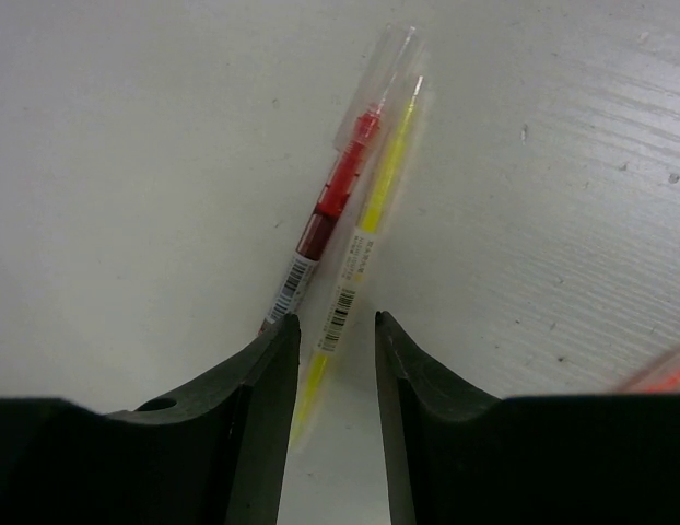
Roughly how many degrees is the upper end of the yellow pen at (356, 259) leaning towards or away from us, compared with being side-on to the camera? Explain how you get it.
Ends: upper (421, 75); lower (292, 440)
Axis, lower to upper (right, down, forward): [0.32, -0.92, -0.24]
Result: towards by 15 deg
